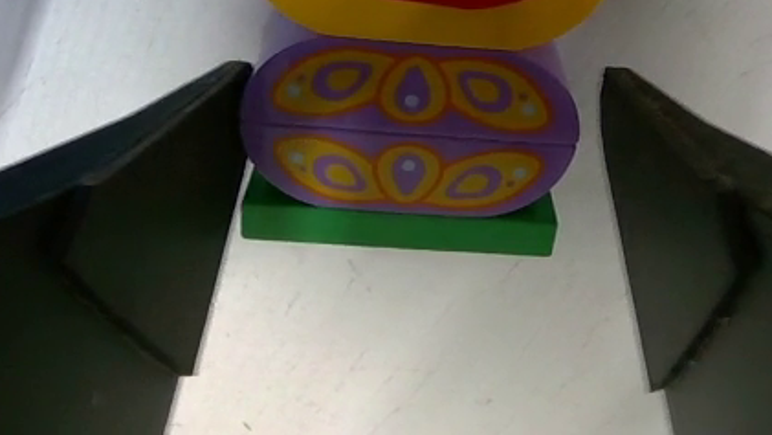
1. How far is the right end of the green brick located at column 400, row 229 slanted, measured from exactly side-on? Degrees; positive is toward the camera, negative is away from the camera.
-1
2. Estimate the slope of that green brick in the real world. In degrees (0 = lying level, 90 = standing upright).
1 deg.
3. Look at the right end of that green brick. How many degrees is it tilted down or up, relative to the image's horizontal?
Down by 3 deg.
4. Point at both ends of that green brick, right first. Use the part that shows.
column 556, row 237 and column 241, row 219
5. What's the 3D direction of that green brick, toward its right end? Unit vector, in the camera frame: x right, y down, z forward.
x=1.00, y=0.07, z=0.00
